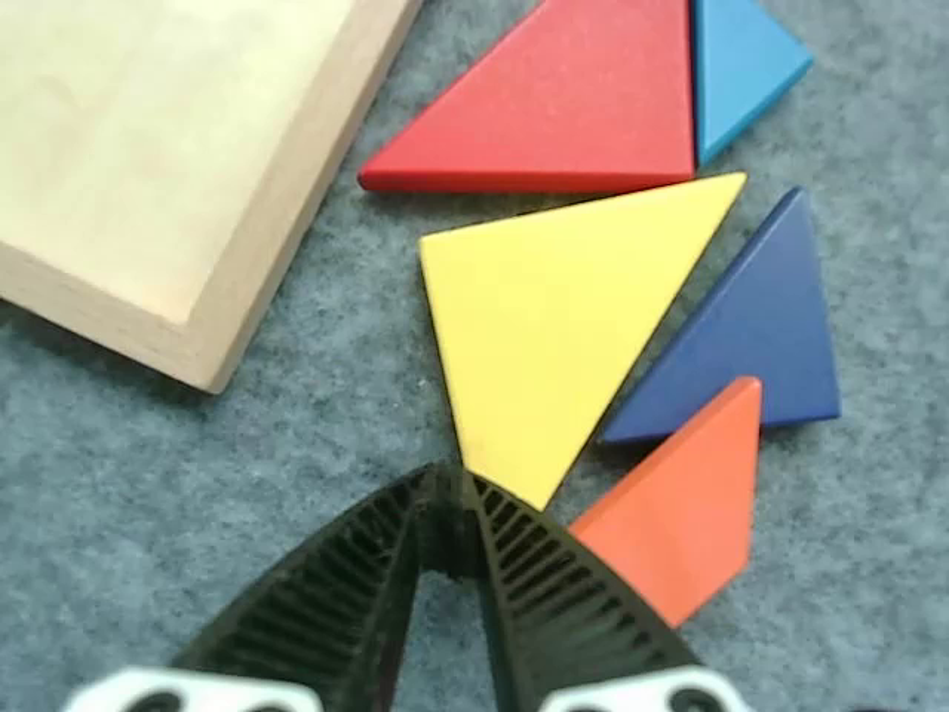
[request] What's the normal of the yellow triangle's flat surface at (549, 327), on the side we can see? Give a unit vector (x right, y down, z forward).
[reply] (0.01, -0.11, -0.99)
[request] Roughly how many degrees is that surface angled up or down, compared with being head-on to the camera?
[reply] up by 9 deg
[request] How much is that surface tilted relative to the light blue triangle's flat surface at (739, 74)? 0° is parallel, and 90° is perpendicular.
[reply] 1 deg
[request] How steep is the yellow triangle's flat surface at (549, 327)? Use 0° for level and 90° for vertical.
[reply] 1 deg
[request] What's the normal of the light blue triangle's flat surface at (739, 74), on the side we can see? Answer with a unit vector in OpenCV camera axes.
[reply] (0.02, -0.11, -0.99)
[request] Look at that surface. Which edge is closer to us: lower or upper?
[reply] lower
